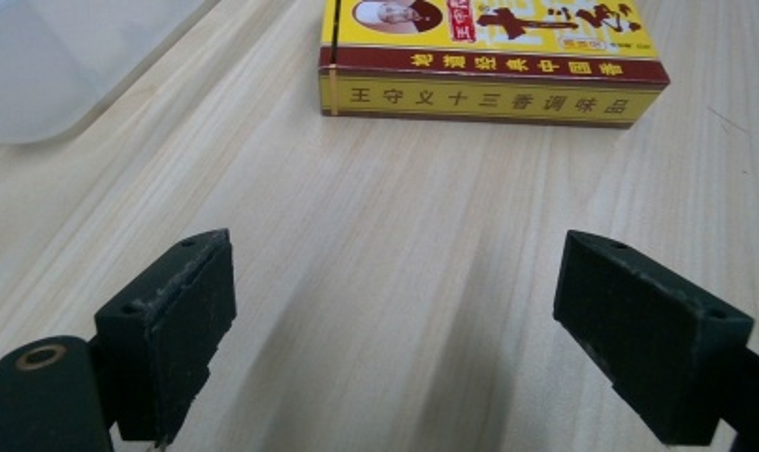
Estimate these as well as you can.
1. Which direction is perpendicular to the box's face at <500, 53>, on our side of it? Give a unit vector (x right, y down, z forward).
x=0.07, y=-0.42, z=-0.90
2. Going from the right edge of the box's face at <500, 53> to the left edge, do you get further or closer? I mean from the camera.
Closer
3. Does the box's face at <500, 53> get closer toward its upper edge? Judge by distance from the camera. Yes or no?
No
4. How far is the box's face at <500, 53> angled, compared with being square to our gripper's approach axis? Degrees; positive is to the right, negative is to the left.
2
